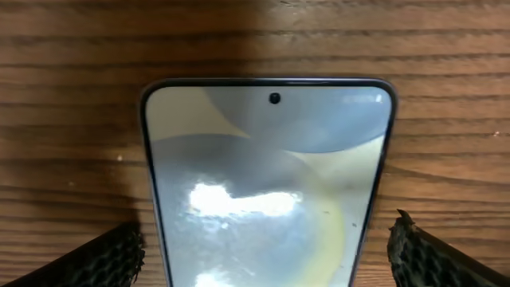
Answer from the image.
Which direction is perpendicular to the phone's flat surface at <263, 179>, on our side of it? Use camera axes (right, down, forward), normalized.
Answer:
[0.12, 0.39, -0.91]
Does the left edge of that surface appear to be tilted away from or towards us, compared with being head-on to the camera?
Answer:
towards
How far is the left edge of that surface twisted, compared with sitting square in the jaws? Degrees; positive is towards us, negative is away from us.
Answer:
7
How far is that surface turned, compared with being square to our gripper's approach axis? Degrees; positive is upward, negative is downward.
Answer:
3
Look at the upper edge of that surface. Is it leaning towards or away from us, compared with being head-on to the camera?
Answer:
towards
